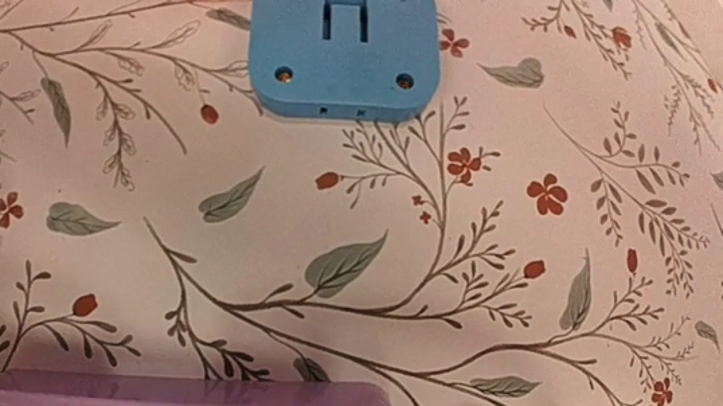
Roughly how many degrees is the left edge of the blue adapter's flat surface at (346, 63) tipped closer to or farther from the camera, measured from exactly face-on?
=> Closer by 5°
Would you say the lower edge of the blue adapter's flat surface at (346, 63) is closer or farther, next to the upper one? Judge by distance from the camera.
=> Closer
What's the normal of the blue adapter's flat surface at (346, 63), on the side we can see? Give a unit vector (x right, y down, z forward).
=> (0.11, -0.14, -0.98)
